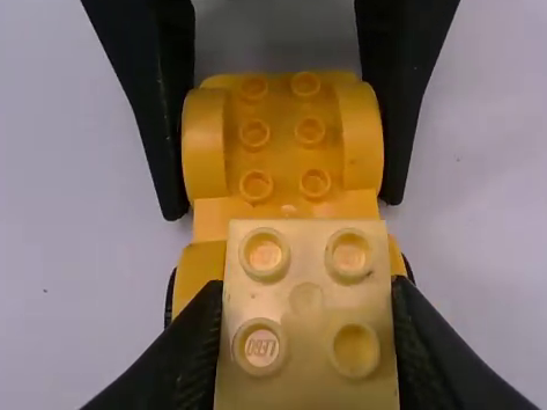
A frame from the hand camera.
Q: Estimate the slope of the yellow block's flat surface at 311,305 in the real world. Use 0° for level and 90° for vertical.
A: 4 degrees
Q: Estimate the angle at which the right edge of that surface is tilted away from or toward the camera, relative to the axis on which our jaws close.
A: 0 degrees
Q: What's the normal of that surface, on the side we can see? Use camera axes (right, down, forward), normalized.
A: (-0.08, -0.27, -0.96)
